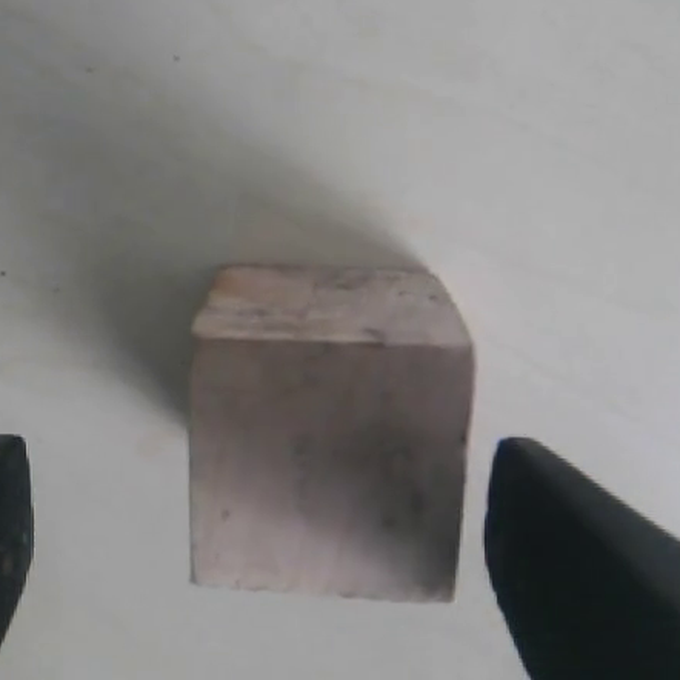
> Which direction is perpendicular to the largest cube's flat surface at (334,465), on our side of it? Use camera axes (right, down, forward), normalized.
x=-0.03, y=0.30, z=-0.95
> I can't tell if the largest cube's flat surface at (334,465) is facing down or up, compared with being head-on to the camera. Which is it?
Down
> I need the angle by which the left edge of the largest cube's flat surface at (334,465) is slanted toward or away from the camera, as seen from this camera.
2 deg away
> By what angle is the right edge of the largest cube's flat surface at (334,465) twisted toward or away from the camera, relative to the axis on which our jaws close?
8 deg toward
